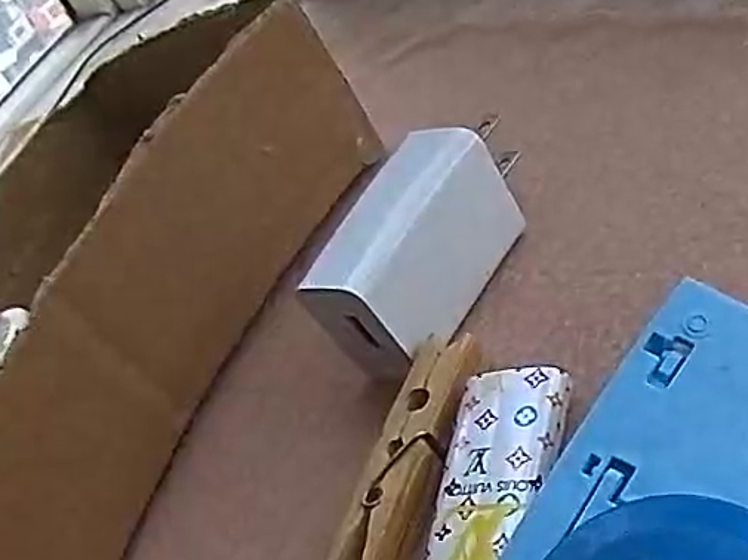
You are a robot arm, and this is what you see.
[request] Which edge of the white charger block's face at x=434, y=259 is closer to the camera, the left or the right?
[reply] the left edge
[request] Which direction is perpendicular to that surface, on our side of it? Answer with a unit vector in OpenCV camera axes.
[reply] x=0.67, y=0.03, z=-0.74
